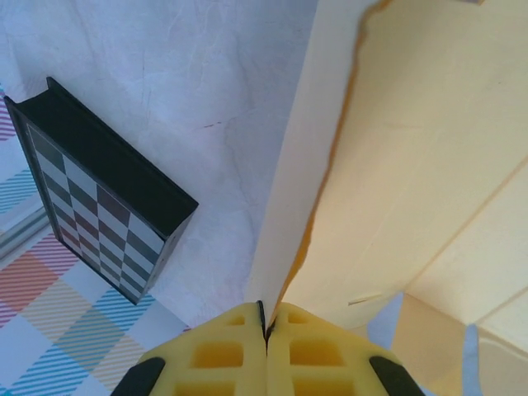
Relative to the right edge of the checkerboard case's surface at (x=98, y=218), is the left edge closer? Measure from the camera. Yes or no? No
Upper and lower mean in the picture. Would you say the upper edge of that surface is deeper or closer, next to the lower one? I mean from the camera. Closer
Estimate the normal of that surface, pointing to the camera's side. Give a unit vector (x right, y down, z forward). x=-0.51, y=0.62, z=-0.59
